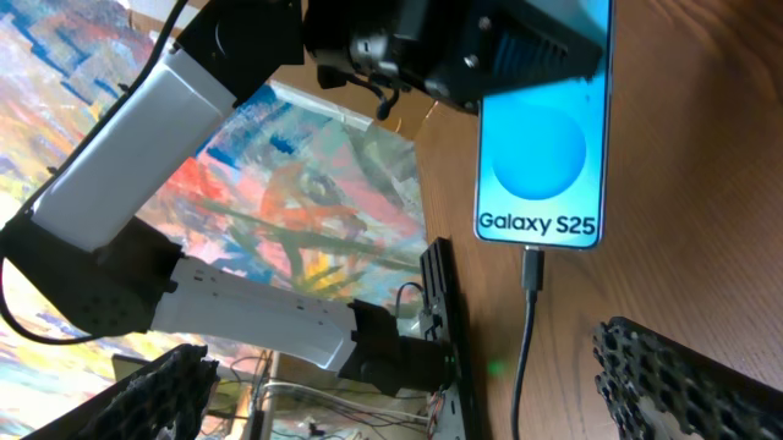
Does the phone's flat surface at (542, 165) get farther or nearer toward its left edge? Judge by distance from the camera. Farther.
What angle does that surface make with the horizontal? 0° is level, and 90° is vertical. 40°.
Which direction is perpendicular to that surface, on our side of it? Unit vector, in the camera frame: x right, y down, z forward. [-0.53, 0.01, -0.85]
